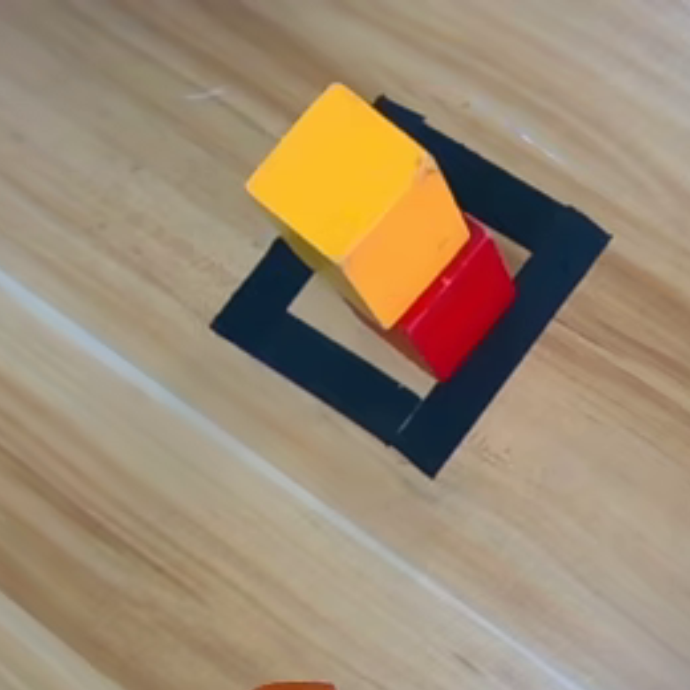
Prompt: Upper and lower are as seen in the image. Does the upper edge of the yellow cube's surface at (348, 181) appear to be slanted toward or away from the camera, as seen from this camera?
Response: away

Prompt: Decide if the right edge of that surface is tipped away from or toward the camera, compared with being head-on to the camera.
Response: toward

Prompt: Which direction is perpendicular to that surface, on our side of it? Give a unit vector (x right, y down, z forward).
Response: (-0.34, -0.39, -0.86)

